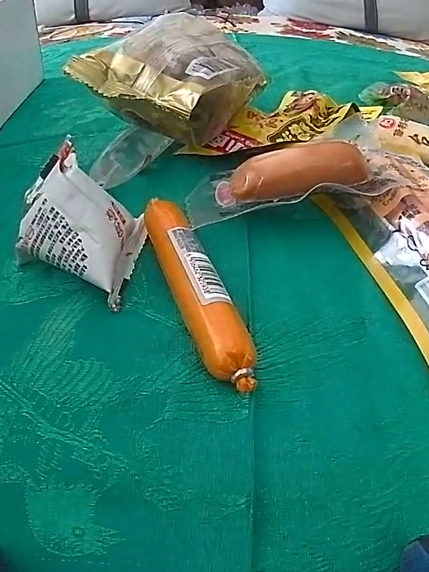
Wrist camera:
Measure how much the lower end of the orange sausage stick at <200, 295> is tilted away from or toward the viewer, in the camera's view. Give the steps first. Ends: lower <247, 393>; upper <153, 199>
Axis, upper to lower (right, down, forward): x=0.34, y=0.67, z=-0.66
Result: 44 deg toward.
